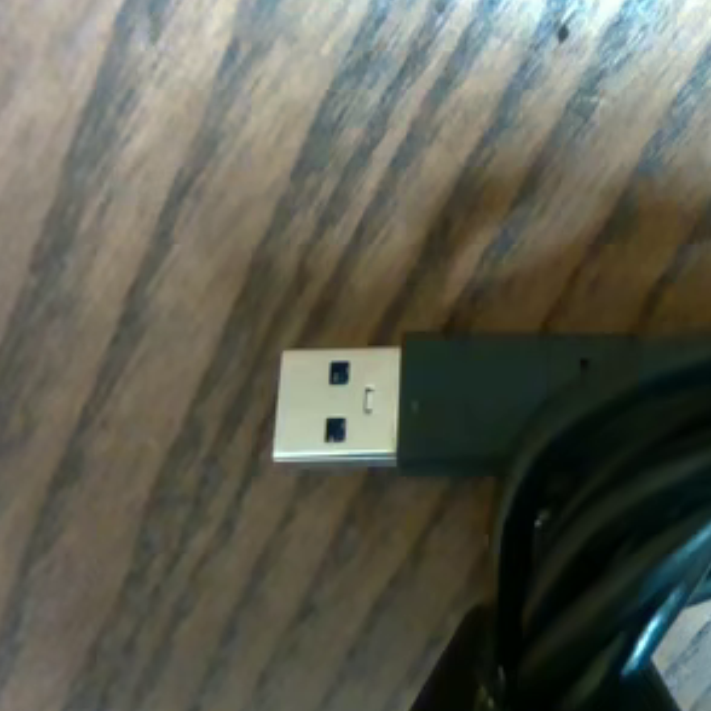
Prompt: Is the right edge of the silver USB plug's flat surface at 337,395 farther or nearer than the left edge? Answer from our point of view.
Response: Nearer

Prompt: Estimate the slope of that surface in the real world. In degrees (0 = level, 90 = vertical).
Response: 24 degrees

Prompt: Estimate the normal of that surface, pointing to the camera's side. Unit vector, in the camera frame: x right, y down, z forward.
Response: [-0.37, -0.11, -0.92]

